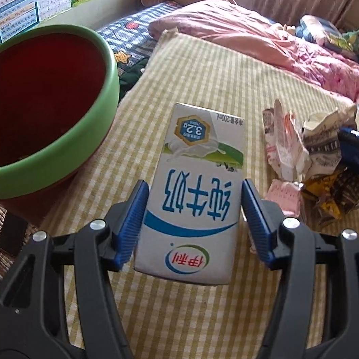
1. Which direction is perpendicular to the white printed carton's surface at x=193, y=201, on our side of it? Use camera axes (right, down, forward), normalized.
(0.01, -0.31, -0.95)
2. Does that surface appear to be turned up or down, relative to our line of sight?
up
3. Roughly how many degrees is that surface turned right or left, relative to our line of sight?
4 degrees right
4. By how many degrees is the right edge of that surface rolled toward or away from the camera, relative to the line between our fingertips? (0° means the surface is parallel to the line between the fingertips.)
4 degrees away
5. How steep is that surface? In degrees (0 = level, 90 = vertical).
12 degrees
